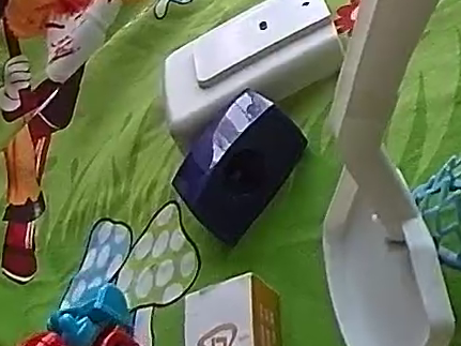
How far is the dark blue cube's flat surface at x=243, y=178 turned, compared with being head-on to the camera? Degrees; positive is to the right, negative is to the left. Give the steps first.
Normal (right, down, forward): x=0.36, y=0.32, z=-0.88
Result: 23
